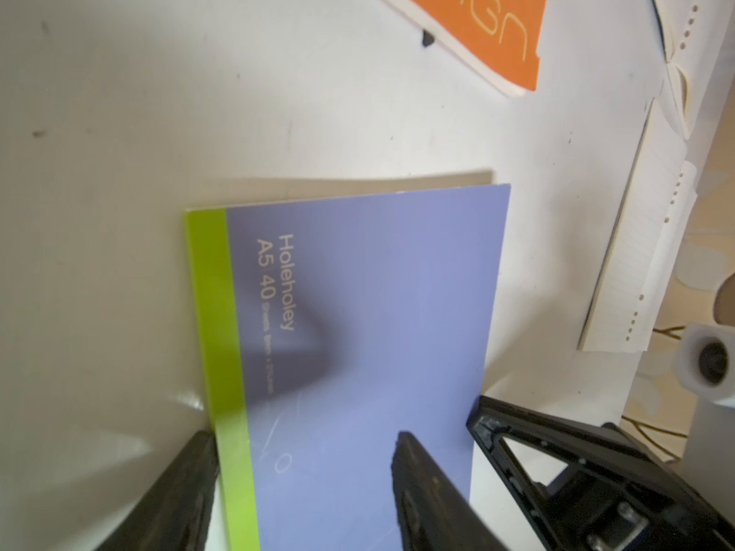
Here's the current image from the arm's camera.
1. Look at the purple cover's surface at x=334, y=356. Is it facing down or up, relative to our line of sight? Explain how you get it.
Normal (right, down, forward): (0.66, 0.23, -0.72)
Result: down
